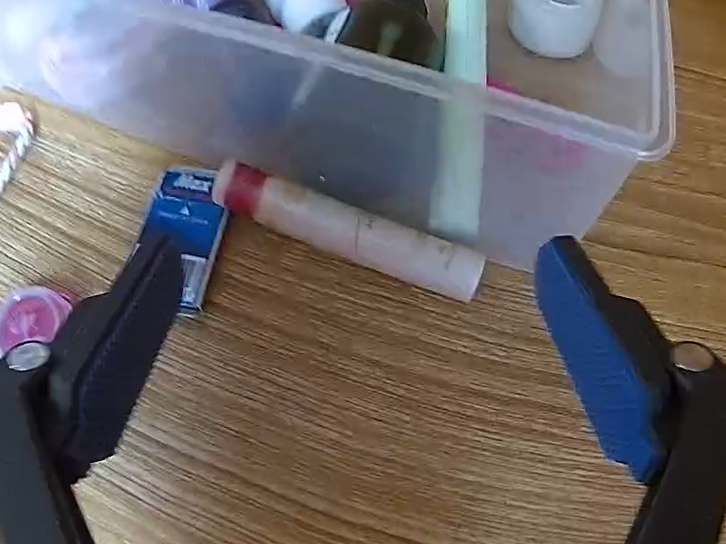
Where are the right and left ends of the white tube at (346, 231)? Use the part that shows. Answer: (478, 283) and (216, 175)
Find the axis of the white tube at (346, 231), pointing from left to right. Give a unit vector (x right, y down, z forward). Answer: x=0.92, y=0.39, z=-0.06
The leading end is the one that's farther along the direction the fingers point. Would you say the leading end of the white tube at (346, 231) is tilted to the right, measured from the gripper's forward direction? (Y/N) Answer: N
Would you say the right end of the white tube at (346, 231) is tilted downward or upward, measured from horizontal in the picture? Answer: Downward.
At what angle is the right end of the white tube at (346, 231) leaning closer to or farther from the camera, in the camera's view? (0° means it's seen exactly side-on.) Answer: 7 degrees closer to the camera.
